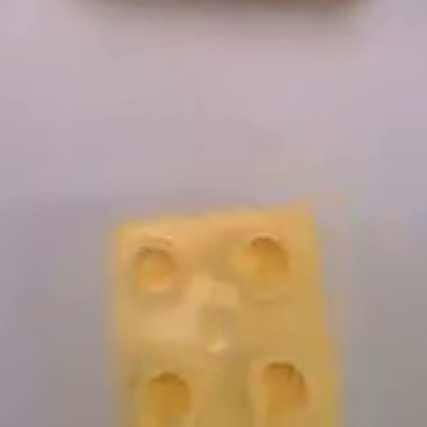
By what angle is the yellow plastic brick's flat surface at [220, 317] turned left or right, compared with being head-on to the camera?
4 degrees left

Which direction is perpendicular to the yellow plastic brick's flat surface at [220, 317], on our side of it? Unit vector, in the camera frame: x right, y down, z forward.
x=-0.07, y=-0.08, z=-0.99

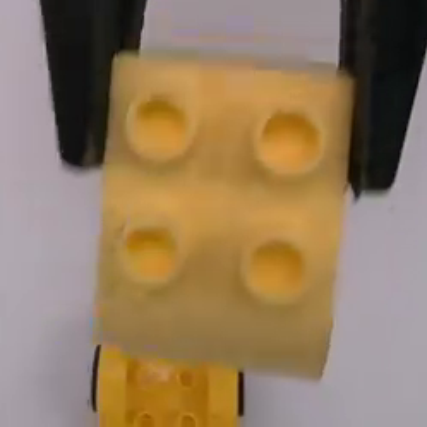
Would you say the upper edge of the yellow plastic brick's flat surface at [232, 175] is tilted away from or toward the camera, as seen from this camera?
toward the camera

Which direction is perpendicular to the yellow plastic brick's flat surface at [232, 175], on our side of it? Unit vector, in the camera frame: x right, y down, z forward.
x=-0.10, y=0.31, z=-0.95

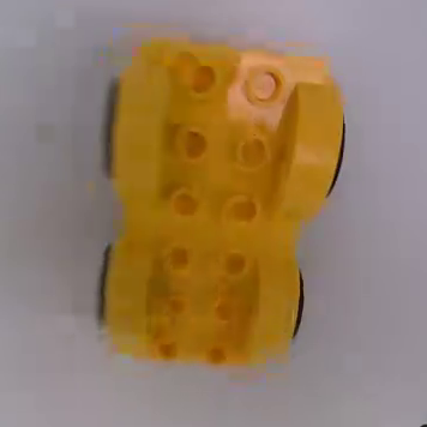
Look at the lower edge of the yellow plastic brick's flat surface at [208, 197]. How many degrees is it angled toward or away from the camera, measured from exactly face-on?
14 degrees away from the camera

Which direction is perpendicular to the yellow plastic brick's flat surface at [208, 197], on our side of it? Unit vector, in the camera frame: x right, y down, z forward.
x=0.10, y=0.27, z=-0.96

